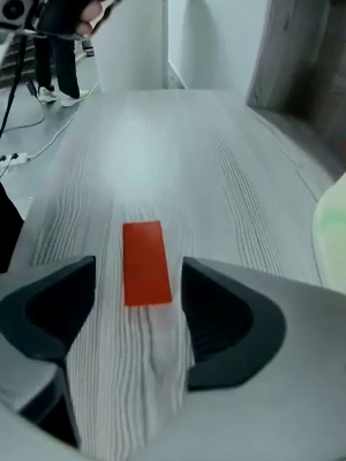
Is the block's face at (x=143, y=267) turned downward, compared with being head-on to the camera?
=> no
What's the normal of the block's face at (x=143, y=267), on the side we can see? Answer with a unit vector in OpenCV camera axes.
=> x=0.07, y=-0.37, z=-0.92
